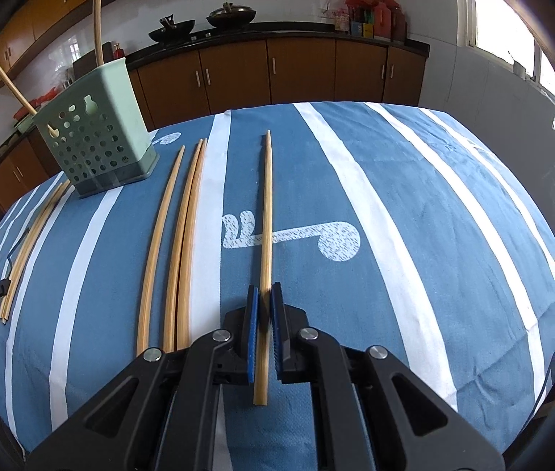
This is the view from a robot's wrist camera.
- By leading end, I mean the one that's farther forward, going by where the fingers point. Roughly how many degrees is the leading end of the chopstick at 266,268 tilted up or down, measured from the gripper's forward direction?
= Up by 38 deg
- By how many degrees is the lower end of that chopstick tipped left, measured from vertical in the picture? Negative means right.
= 2
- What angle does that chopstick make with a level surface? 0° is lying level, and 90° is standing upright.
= 0 deg
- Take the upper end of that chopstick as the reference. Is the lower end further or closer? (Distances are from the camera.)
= Closer
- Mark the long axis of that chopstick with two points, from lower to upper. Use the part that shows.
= 261,405 and 270,130
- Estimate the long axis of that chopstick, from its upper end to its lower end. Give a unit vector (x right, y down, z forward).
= [0.01, 0.79, -0.61]
